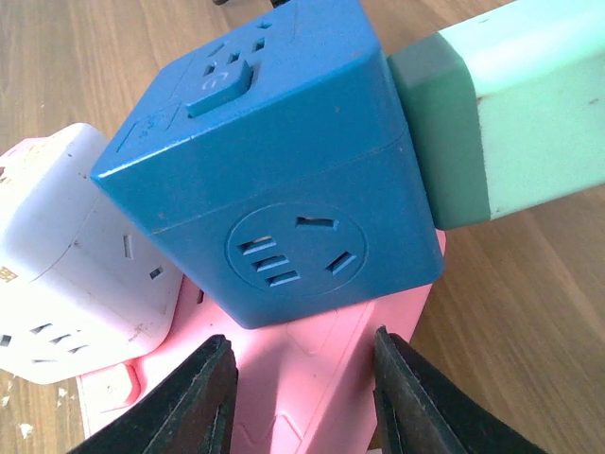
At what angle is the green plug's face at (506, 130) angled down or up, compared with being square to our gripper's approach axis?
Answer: down by 8°
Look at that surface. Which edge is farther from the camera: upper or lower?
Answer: lower
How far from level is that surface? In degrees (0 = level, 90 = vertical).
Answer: 56°
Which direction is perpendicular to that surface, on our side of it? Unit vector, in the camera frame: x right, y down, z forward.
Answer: x=-0.02, y=0.56, z=-0.83
